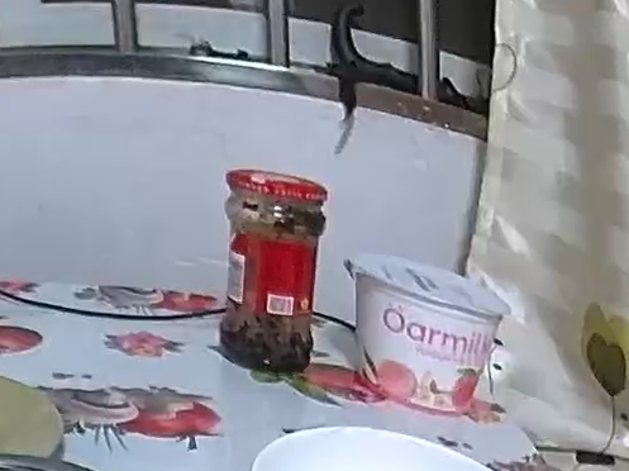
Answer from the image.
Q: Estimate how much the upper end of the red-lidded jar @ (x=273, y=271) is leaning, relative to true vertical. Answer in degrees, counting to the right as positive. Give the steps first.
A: Ends: upper (x=279, y=172); lower (x=263, y=370)
Axis, lower to upper (right, down, forward): (0.15, -0.98, -0.16)
Up: (0.14, -0.98, -0.16)
Result: 1
